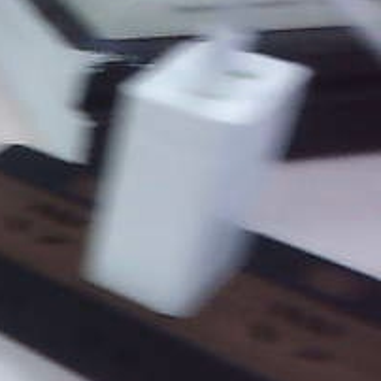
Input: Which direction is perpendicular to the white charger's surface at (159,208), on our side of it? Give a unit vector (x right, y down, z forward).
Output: x=-0.43, y=0.41, z=-0.80
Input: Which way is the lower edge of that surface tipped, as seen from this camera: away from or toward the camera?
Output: away from the camera
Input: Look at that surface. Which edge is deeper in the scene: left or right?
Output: the left edge
